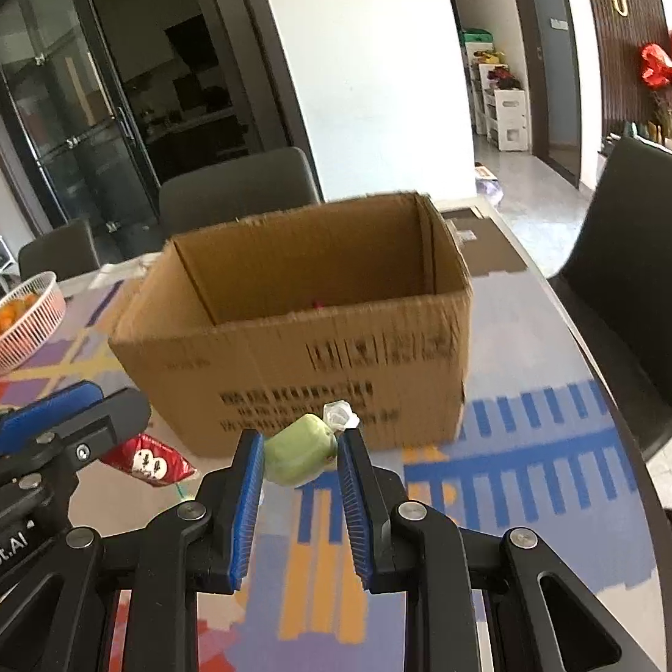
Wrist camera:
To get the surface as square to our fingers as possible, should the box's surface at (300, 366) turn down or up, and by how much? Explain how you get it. Normal (right, down, forward): x=-0.02, y=0.69, z=-0.72
Fingers: x=-0.09, y=-0.25, z=0.96
Result: turn it up by 30°
